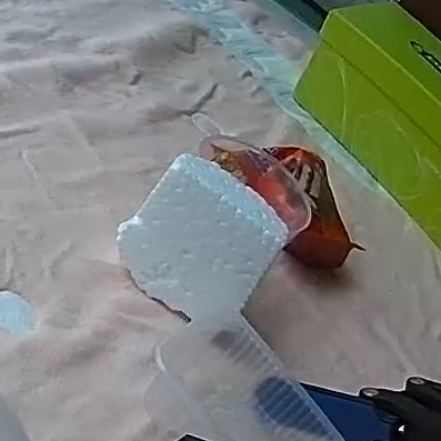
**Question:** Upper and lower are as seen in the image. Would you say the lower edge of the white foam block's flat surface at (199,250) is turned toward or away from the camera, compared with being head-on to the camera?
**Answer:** Away

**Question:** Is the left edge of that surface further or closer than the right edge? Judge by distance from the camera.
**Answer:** Further

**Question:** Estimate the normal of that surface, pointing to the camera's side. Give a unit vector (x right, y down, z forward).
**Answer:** x=-0.30, y=0.40, z=-0.87

